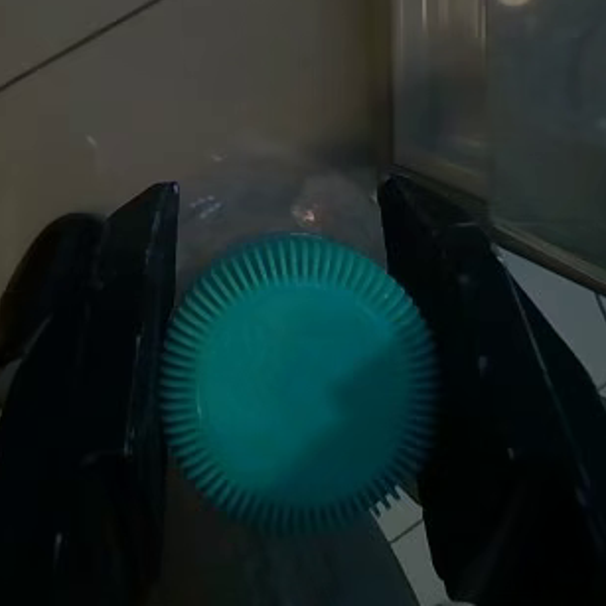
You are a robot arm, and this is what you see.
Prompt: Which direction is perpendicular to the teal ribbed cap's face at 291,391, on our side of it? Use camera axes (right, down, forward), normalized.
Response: (0.12, 0.14, -0.98)

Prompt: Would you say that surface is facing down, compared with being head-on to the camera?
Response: Yep

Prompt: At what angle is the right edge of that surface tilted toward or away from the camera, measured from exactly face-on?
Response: 6° away

